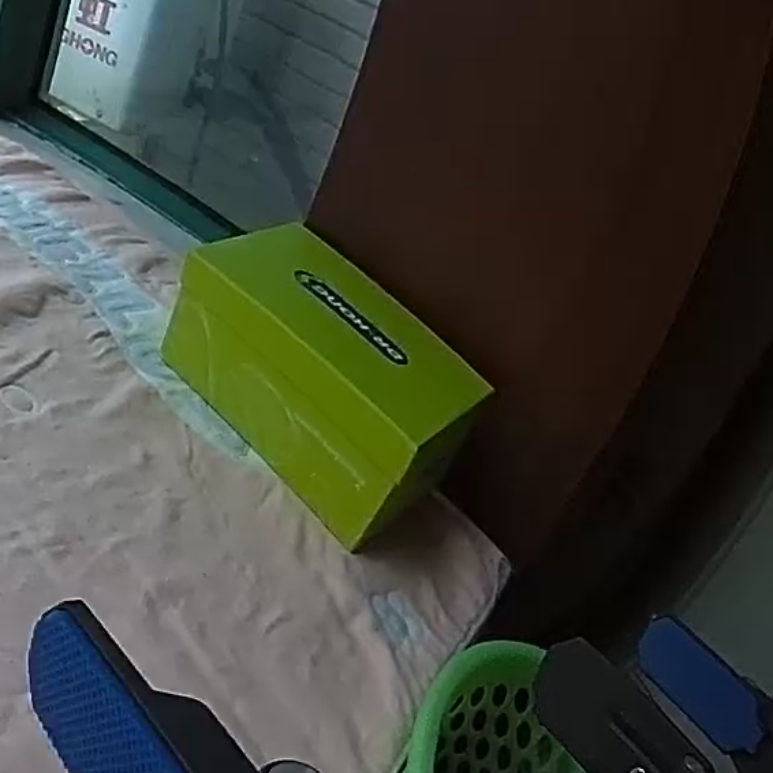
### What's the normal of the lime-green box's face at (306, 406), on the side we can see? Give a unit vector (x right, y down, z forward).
(-0.47, 0.22, -0.86)

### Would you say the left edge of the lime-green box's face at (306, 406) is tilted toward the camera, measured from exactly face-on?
no

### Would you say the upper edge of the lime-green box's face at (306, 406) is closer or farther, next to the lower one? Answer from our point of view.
closer

